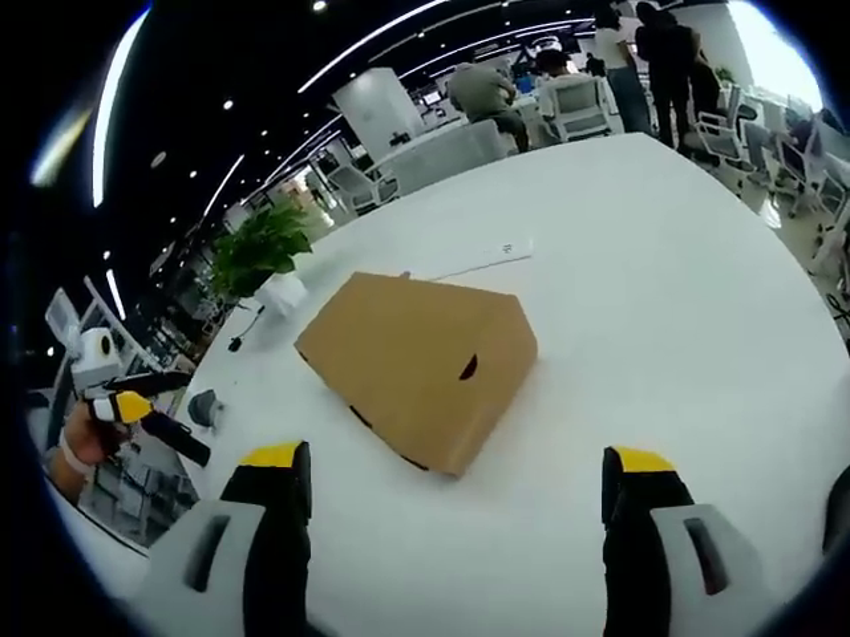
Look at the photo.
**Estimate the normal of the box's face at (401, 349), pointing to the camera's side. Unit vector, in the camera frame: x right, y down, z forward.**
x=-0.48, y=-0.66, z=-0.58

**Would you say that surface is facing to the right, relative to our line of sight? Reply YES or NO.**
NO

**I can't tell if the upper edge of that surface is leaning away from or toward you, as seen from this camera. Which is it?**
Away.

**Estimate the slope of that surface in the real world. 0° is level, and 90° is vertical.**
1 degree.

